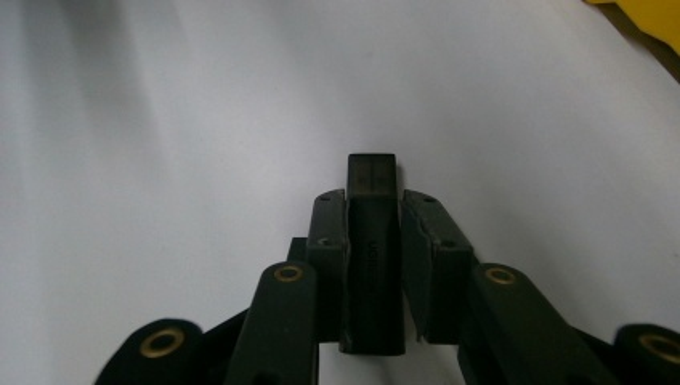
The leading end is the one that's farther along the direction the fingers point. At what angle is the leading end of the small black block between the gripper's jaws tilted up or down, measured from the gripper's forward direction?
56° up.
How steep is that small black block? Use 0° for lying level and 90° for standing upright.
3°.
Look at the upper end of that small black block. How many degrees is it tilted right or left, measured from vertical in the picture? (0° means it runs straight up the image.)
1° left.
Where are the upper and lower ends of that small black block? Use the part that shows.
(372,154) and (374,354)
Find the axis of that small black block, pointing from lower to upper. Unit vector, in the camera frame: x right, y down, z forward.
[0.01, -0.96, 0.28]
